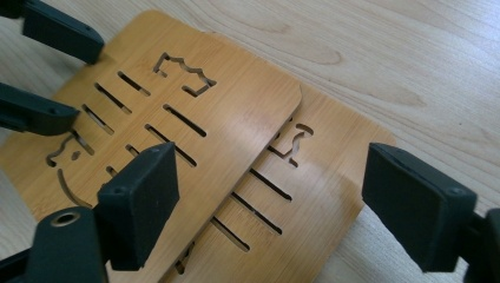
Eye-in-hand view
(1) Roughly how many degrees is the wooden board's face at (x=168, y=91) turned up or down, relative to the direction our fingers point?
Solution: up by 39°
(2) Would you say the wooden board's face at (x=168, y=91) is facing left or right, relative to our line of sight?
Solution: left
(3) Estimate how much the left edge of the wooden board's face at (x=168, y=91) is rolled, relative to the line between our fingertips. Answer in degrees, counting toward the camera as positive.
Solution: -8
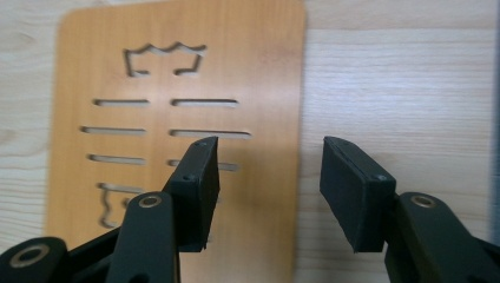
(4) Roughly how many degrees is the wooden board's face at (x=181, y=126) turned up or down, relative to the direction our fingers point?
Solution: up by 19°
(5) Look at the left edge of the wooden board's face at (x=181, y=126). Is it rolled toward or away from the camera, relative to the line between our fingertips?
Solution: away
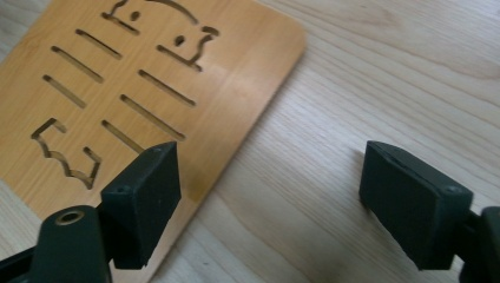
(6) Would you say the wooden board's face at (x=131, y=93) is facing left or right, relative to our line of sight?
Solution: left
